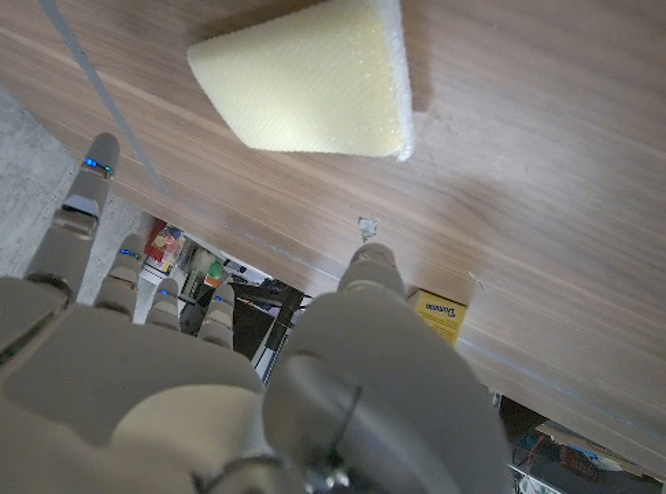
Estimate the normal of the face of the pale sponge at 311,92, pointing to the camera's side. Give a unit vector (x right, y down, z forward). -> [-0.36, 0.86, -0.36]
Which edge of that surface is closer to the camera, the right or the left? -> right
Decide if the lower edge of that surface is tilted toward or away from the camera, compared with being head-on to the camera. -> away
